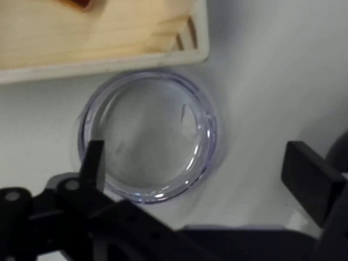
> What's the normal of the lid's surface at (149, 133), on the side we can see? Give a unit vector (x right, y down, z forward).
(0.25, 0.23, -0.94)
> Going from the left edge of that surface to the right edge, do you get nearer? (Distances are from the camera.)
no
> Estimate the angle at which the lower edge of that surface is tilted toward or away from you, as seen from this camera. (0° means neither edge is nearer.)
14 degrees away from me
